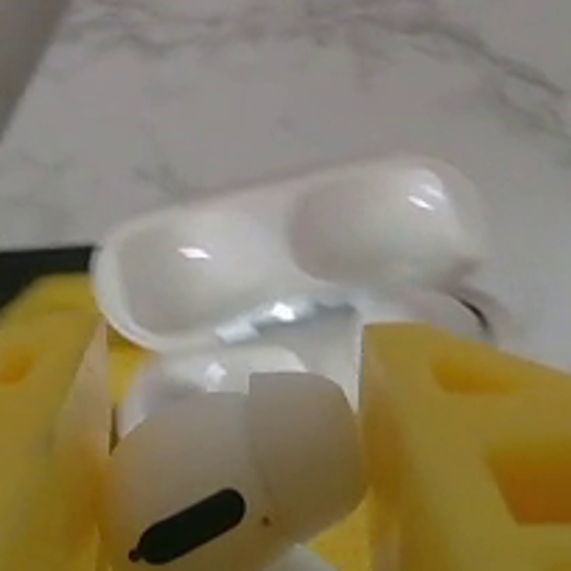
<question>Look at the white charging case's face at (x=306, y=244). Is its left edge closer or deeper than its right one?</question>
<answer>deeper</answer>
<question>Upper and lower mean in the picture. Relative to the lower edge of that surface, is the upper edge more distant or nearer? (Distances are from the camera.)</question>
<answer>nearer</answer>
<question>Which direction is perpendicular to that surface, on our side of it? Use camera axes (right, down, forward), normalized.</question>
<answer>(-0.22, 0.27, -0.94)</answer>
